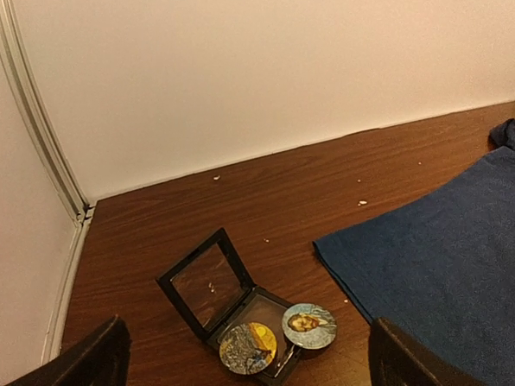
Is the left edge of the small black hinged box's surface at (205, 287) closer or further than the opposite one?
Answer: closer
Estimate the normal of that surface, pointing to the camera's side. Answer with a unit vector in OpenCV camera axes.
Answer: x=0.66, y=-0.11, z=-0.74
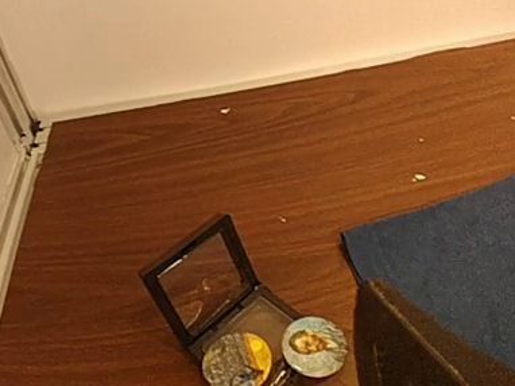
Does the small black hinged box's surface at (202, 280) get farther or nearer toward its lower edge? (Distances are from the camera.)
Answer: farther
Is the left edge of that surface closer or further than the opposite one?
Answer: closer
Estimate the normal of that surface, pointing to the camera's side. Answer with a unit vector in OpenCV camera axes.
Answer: x=0.62, y=0.17, z=-0.77
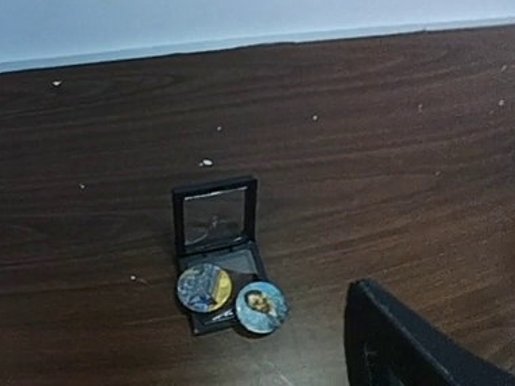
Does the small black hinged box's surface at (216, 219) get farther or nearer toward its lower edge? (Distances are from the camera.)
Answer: farther
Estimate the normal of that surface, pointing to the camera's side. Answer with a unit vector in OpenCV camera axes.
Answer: x=0.35, y=0.53, z=-0.77
